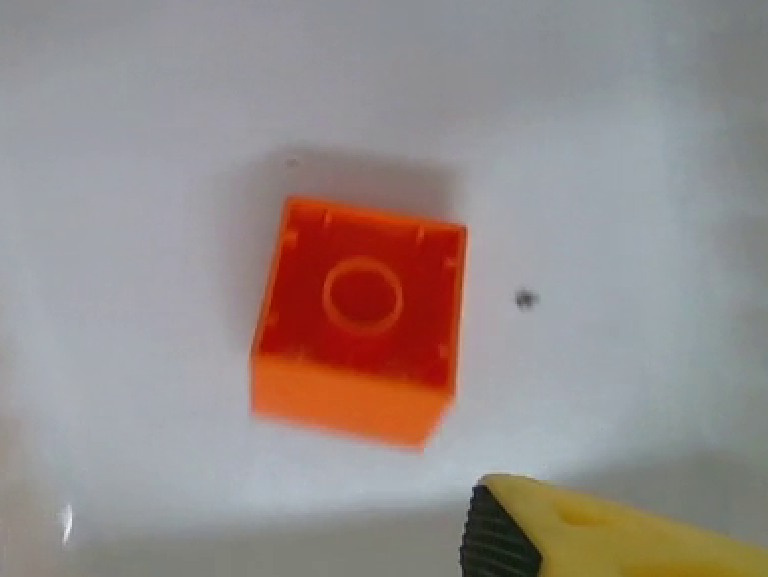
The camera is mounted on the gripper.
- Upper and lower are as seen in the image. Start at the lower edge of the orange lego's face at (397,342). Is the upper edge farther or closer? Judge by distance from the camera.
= Farther
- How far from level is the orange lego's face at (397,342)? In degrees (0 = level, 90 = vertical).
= 43°
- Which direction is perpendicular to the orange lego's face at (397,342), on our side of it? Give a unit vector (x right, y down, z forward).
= (0.07, -0.42, -0.90)
